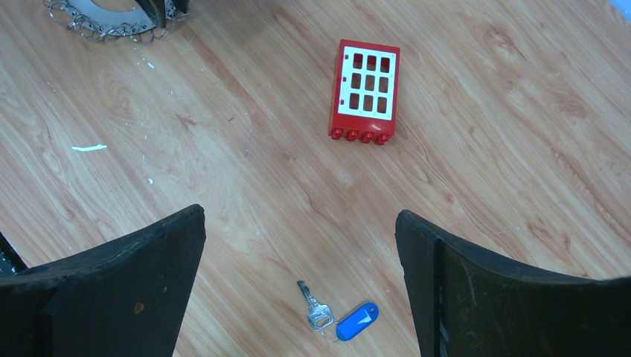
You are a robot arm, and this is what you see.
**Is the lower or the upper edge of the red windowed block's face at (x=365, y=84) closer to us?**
the lower edge

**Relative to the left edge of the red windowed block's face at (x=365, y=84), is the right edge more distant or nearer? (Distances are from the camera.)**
more distant

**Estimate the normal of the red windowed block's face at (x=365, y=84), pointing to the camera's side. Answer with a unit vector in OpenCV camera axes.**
(0.08, -0.13, -0.99)

